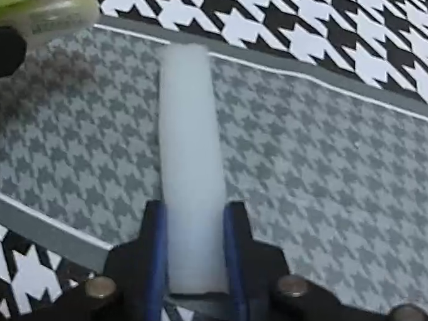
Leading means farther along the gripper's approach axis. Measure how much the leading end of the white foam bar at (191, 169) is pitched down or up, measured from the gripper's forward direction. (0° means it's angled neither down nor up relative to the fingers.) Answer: 36 degrees up
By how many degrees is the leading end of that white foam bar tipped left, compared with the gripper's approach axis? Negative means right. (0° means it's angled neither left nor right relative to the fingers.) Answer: 5
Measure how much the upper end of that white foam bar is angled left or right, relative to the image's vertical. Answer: 5 degrees left
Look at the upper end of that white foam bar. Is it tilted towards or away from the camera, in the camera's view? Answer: away
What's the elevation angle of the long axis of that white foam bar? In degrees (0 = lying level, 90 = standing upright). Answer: 1 degree
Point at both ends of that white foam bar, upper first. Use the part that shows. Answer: (181, 43) and (202, 293)
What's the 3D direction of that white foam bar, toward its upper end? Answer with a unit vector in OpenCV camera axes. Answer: x=-0.10, y=-0.84, z=0.53
